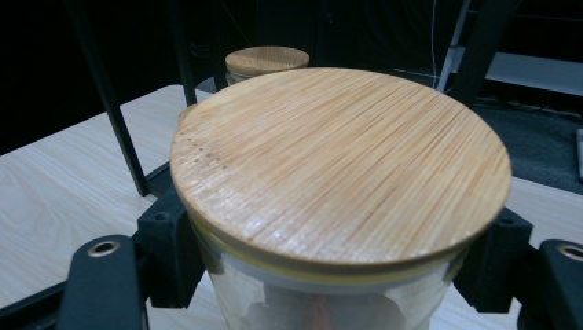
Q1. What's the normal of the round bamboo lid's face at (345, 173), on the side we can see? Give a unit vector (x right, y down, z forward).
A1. [0.00, -0.76, -0.65]

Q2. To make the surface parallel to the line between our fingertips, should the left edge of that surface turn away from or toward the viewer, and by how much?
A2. 0°

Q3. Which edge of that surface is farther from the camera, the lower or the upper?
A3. upper

